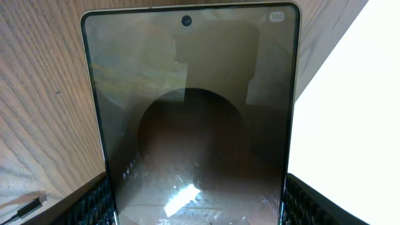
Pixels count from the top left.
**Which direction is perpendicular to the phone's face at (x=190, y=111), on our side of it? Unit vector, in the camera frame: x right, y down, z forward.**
[-0.06, 0.27, -0.96]

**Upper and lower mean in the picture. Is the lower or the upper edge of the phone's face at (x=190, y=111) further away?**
The lower edge

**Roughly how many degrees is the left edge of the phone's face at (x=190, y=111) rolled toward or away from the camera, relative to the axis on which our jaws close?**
3 degrees away from the camera

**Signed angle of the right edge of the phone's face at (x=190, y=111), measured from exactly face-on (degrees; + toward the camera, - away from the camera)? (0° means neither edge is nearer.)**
7

